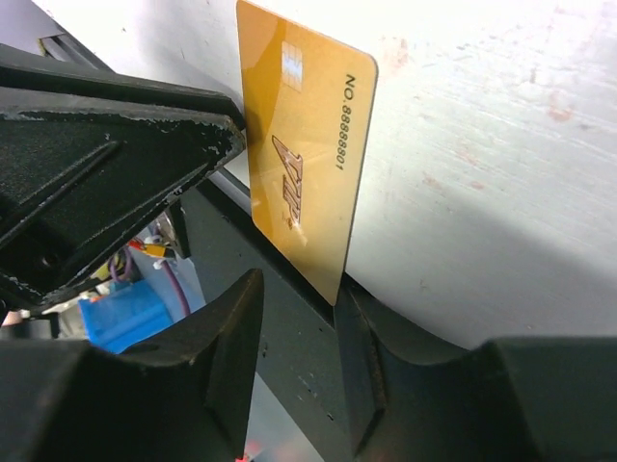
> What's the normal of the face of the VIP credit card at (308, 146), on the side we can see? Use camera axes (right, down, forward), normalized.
(-0.78, 0.41, -0.47)
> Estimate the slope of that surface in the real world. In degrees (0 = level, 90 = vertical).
0°
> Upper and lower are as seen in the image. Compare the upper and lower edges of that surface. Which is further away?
Lower
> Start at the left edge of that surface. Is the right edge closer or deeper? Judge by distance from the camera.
Closer
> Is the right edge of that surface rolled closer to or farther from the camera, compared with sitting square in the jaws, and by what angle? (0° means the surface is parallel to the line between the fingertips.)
Closer by 52°
